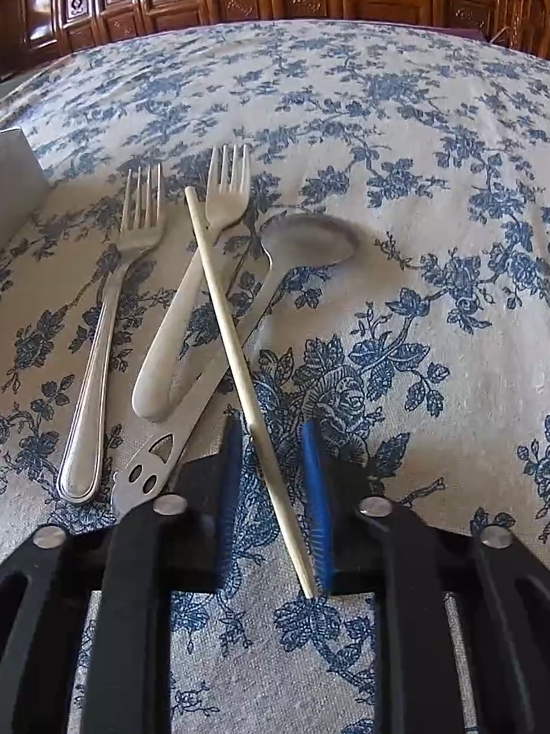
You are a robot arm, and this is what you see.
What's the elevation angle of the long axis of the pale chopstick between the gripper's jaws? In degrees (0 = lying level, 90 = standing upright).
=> 2 degrees
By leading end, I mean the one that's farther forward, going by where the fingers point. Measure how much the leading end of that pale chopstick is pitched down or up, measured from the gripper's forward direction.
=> up by 41 degrees
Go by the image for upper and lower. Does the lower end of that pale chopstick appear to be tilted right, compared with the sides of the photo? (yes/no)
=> yes
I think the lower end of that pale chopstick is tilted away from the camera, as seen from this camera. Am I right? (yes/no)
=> no
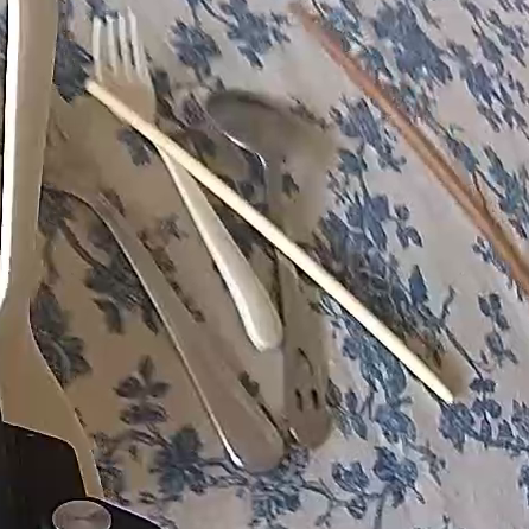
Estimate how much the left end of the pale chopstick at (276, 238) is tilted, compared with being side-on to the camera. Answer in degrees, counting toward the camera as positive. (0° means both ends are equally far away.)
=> 2
